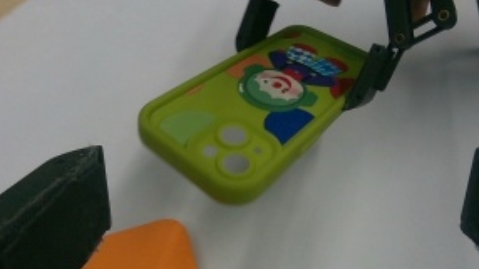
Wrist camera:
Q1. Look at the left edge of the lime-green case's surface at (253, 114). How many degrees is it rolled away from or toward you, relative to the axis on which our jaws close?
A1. Toward by 6°

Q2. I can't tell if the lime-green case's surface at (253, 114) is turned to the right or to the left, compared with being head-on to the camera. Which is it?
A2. Right

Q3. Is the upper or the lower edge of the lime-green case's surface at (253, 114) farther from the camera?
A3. Upper

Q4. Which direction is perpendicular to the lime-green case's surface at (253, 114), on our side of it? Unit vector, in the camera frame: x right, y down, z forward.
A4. [0.07, -0.71, -0.70]

